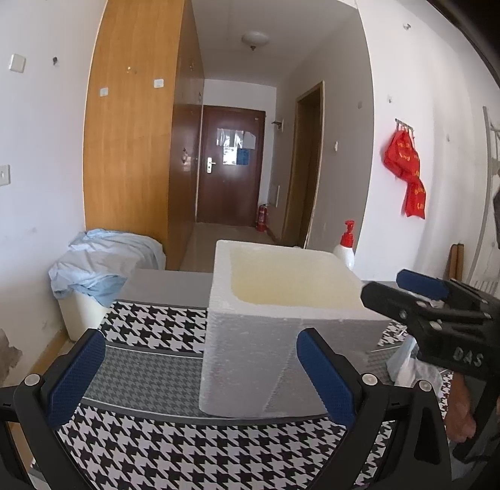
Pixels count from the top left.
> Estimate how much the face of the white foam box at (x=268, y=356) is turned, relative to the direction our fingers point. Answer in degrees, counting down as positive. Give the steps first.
Normal (right, down, forward): (0.10, 0.33, -0.94)
Fingers: (-0.22, -0.19, 0.96)
Result: 8
